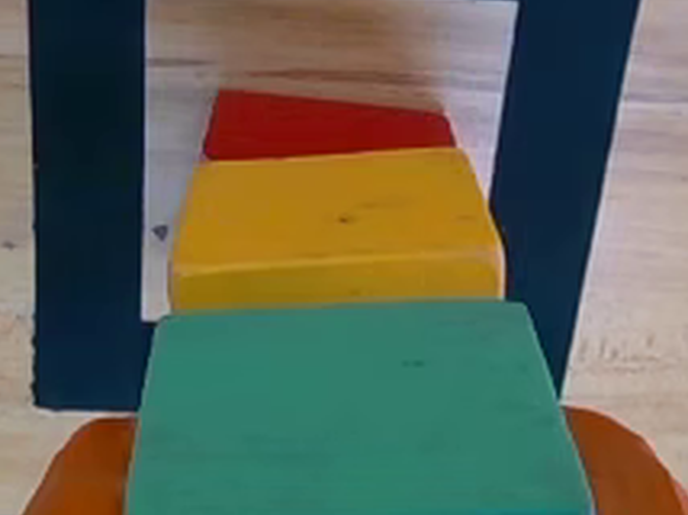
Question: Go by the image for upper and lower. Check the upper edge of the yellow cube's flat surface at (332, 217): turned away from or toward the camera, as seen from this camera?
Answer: Away from the camera.

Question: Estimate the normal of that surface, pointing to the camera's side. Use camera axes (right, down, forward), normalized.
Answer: x=-0.05, y=-0.92, z=-0.39

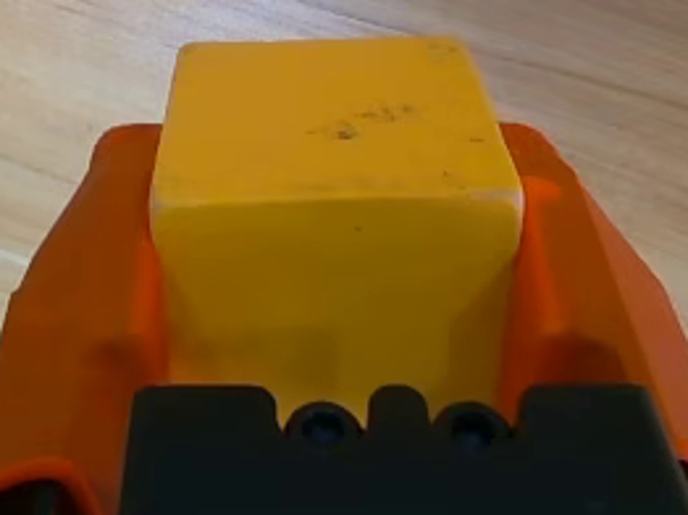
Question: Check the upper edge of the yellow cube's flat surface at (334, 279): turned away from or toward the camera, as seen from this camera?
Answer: Toward the camera.

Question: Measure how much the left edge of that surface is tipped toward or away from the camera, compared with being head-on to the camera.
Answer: 3° toward the camera.

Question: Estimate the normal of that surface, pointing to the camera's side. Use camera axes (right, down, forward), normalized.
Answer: x=0.05, y=0.59, z=-0.81

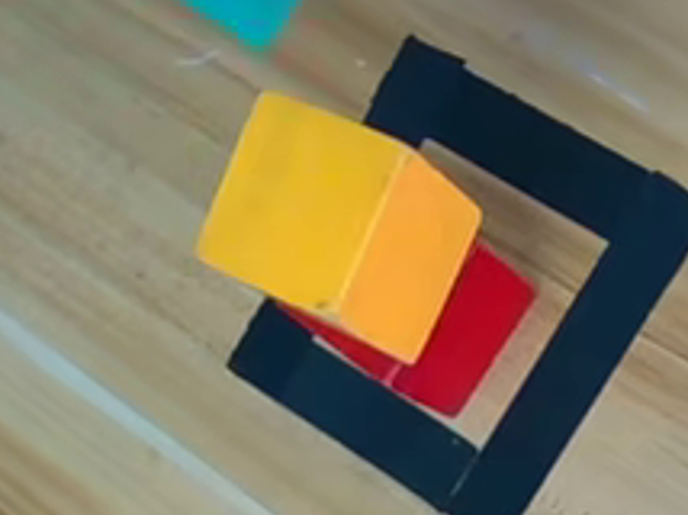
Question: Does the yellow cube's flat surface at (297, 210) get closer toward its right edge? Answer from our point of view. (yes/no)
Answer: Yes.

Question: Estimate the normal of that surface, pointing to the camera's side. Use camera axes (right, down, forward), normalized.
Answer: x=-0.49, y=-0.28, z=-0.83

